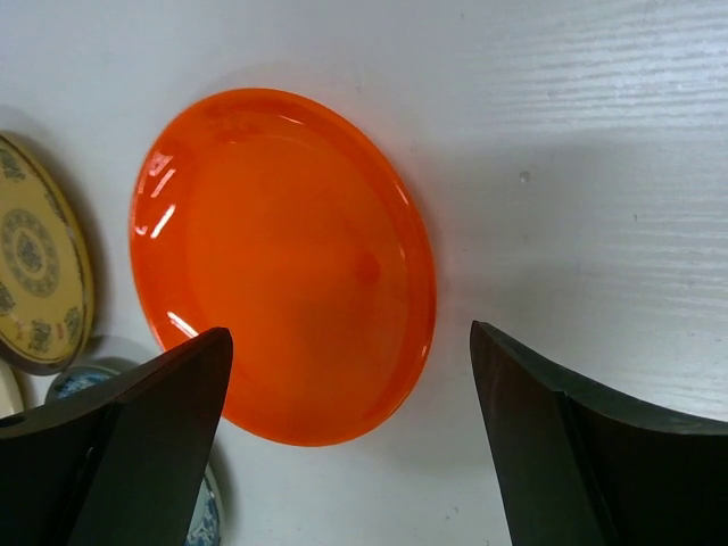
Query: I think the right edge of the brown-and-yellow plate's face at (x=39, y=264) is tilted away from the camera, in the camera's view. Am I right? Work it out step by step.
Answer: Normal (right, down, forward): [-0.44, 0.25, -0.86]
Result: No.
